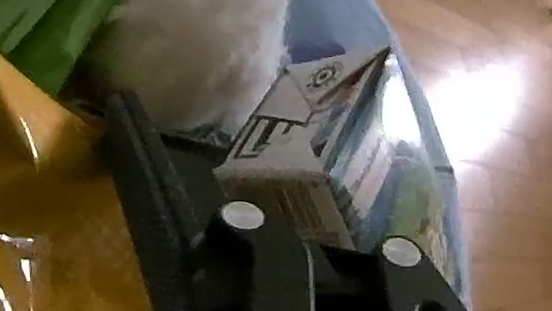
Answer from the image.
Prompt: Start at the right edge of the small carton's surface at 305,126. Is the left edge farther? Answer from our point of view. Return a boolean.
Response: True

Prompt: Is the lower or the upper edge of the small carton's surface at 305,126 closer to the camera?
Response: The lower edge

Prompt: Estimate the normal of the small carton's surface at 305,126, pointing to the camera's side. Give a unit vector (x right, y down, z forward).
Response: x=-0.43, y=-0.67, z=-0.60

